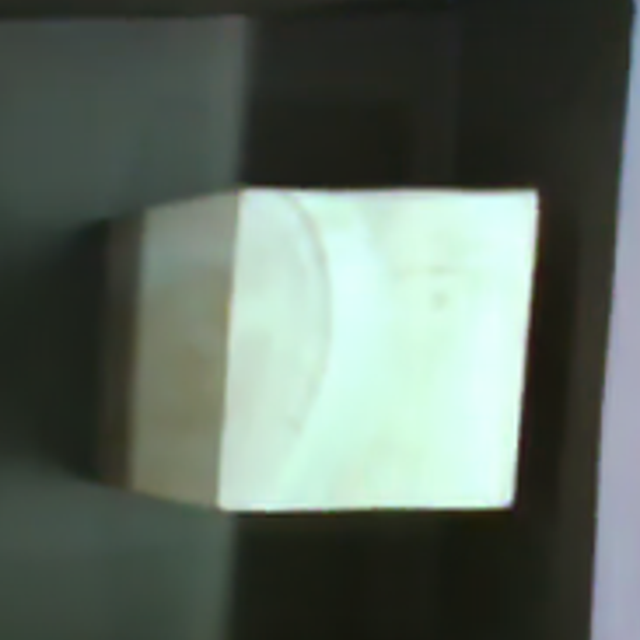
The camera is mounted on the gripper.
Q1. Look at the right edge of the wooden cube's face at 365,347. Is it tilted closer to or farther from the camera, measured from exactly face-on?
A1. Farther.

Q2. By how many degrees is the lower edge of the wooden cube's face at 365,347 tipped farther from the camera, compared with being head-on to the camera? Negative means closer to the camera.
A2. 2

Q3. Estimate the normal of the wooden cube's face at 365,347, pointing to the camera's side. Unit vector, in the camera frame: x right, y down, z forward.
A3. [0.47, 0.01, -0.88]

